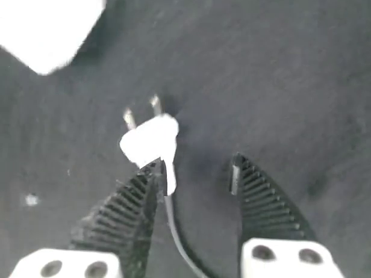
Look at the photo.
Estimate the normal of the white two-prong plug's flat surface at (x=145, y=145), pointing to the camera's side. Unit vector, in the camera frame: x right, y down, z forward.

(-0.05, 0.46, -0.89)

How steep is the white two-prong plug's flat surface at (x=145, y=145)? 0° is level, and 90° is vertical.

4 degrees

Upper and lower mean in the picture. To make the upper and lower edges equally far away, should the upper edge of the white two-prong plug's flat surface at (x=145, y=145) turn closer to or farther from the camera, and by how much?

turn it 29 degrees farther from the camera

